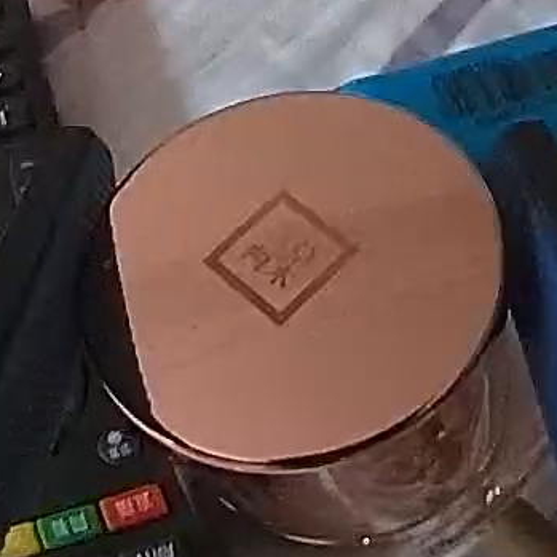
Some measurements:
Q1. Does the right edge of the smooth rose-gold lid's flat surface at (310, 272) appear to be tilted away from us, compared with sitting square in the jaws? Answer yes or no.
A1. No

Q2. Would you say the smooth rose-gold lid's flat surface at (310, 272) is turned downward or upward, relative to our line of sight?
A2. Up

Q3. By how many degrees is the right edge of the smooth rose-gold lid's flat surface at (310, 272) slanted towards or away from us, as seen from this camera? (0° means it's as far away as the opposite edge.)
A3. Towards by 7 deg

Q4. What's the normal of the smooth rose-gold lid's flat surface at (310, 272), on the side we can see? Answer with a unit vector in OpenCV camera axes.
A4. (-0.15, -0.35, -0.92)

